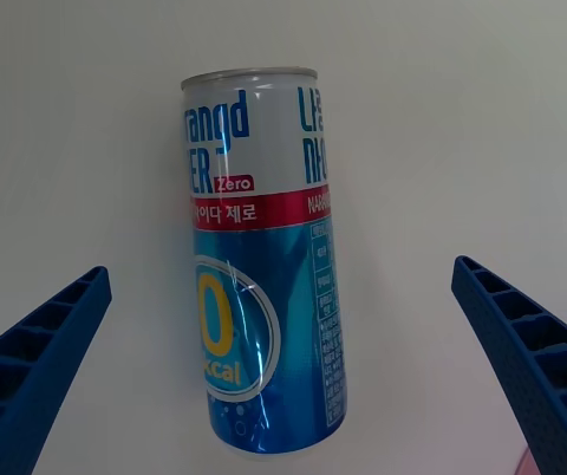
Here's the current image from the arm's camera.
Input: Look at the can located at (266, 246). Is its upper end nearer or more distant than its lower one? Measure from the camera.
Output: nearer
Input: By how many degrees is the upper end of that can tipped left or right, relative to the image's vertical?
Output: 2° left
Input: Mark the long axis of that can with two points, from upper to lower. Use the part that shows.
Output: (258, 68) and (275, 454)
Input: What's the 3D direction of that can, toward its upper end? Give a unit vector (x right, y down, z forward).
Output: [-0.04, -0.98, -0.18]
